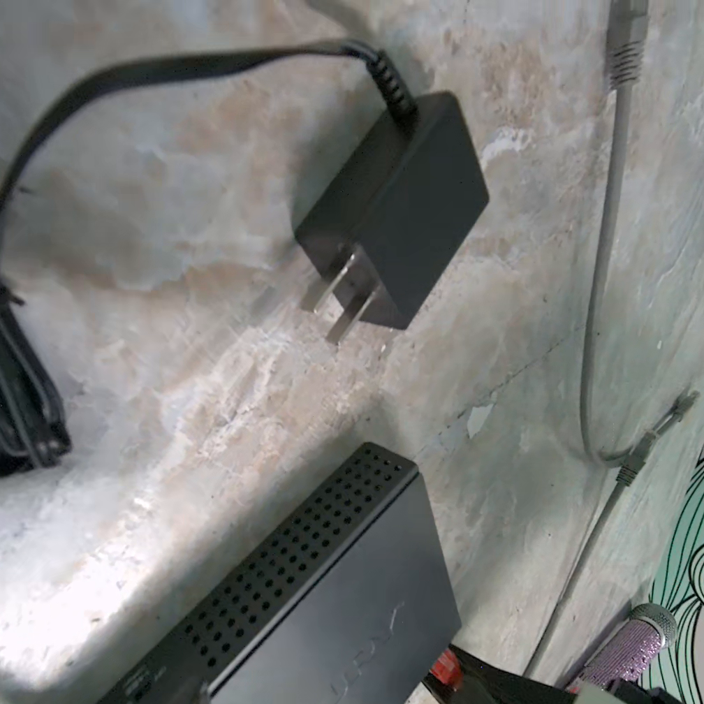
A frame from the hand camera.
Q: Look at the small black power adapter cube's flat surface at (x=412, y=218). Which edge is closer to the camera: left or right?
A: left
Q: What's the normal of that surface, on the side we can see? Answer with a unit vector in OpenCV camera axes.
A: x=0.67, y=0.18, z=-0.72
